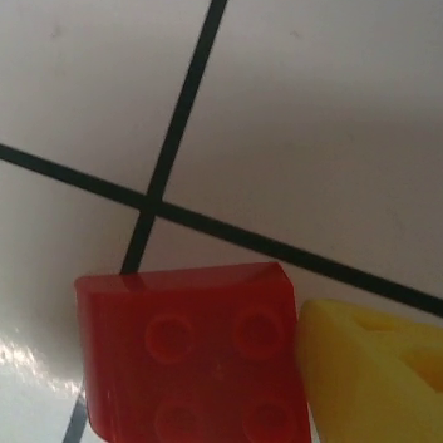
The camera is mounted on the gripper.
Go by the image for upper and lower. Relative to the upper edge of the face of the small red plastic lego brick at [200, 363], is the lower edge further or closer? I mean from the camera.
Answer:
further
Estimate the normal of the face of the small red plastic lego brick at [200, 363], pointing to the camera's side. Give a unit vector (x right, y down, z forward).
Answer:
(0.09, 0.09, -0.99)
